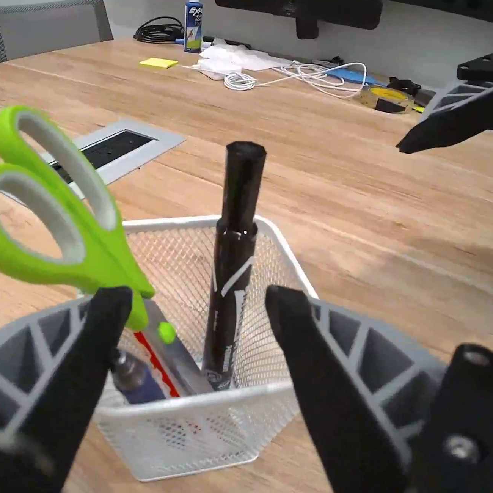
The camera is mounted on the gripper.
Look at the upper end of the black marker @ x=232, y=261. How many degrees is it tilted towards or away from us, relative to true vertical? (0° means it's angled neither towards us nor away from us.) away from us by 3°
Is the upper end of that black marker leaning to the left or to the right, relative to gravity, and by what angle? to the left by 1°
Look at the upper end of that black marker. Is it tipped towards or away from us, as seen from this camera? towards us
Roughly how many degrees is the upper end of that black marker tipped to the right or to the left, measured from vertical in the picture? to the right by 7°
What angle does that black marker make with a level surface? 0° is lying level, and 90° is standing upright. 87°
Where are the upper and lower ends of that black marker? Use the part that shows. x=247, y=141 and x=215, y=389
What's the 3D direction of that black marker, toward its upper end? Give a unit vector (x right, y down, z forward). [0.12, -0.79, -0.60]
